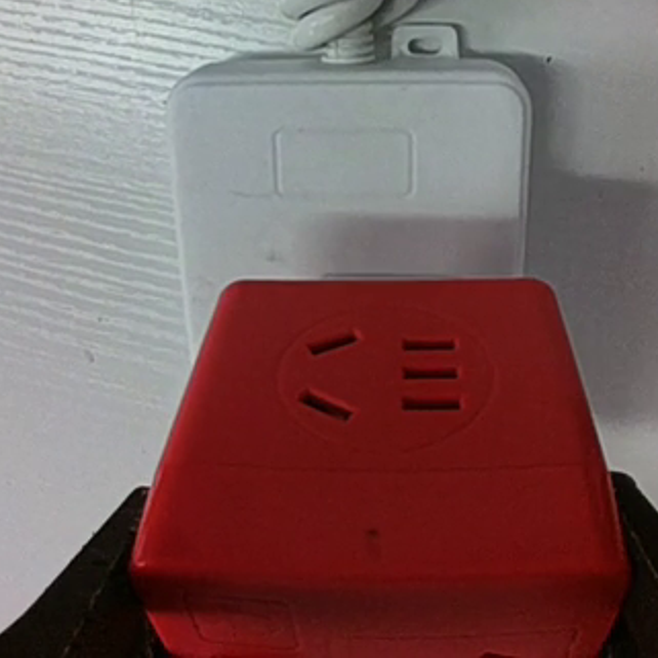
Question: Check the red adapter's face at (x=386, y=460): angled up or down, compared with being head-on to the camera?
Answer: Up

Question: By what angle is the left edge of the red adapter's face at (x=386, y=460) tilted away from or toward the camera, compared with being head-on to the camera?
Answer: 0 deg

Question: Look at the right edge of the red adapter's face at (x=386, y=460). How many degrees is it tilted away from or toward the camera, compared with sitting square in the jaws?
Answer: 1 deg away

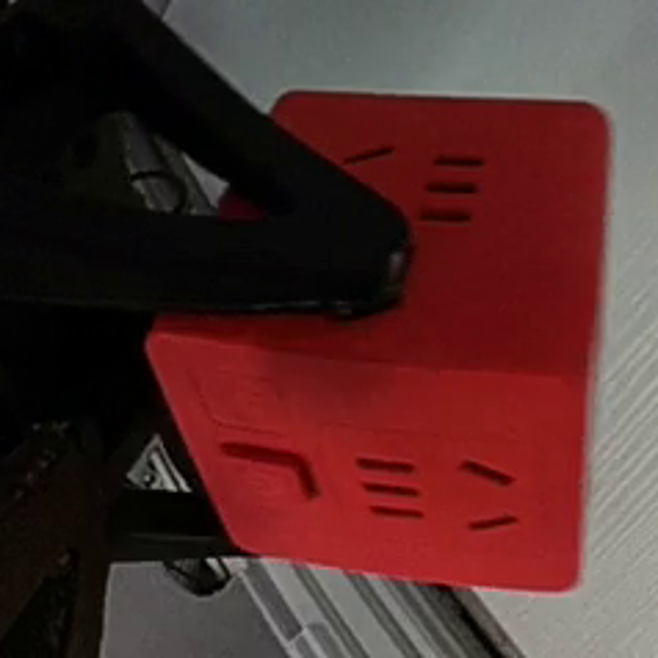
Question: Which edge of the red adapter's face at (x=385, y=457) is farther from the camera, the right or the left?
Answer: Left

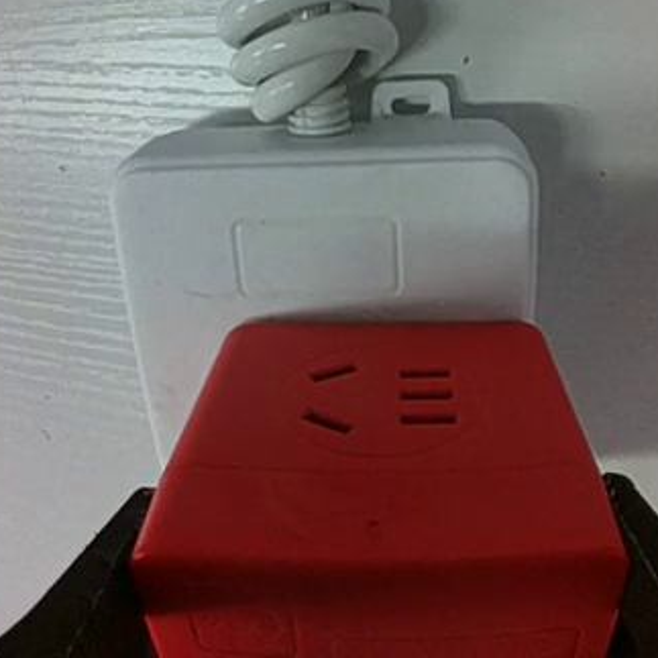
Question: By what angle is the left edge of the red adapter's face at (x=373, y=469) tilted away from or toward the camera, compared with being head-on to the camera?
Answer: 1 deg away

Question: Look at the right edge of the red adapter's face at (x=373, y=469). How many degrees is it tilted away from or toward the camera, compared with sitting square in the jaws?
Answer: 0 deg

